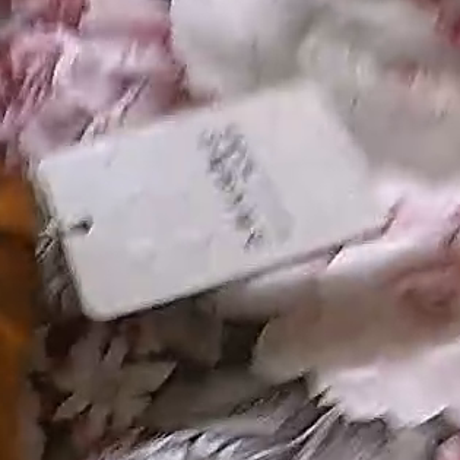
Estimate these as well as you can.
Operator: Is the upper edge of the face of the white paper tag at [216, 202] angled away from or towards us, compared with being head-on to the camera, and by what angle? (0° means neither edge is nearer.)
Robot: away by 35°
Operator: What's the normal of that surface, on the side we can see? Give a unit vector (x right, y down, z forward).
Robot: x=0.04, y=-0.55, z=-0.83
